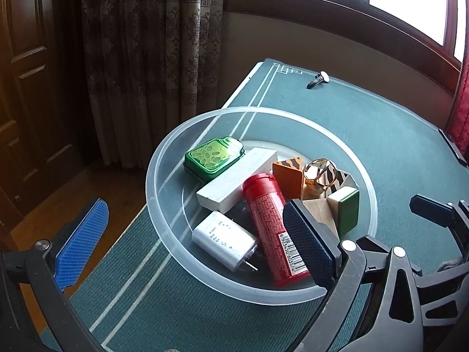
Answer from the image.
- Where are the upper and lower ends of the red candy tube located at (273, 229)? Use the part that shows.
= (255, 174) and (288, 284)
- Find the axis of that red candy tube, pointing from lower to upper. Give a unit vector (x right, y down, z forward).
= x=-0.24, y=-0.82, z=0.52
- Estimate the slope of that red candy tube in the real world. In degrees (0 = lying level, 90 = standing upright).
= 7 degrees
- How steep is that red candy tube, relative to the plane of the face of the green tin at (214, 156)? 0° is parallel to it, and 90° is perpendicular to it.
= 12 degrees
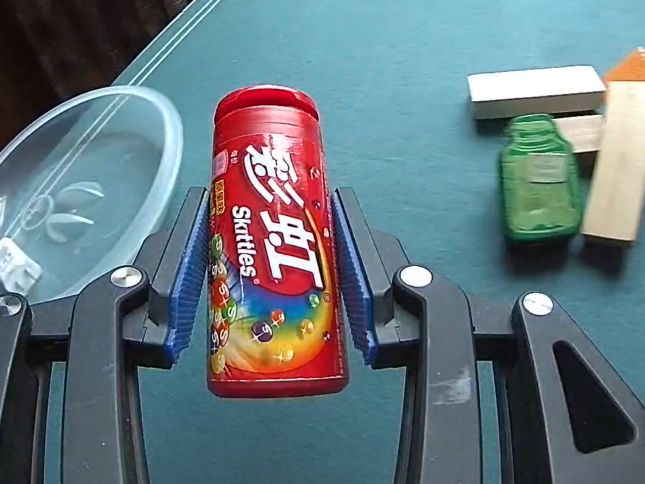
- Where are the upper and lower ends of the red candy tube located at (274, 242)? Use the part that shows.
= (263, 86) and (286, 396)
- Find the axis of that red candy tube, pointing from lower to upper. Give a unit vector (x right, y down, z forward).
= x=-0.12, y=-0.96, z=0.26
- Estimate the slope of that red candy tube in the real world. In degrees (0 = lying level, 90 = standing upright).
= 15 degrees
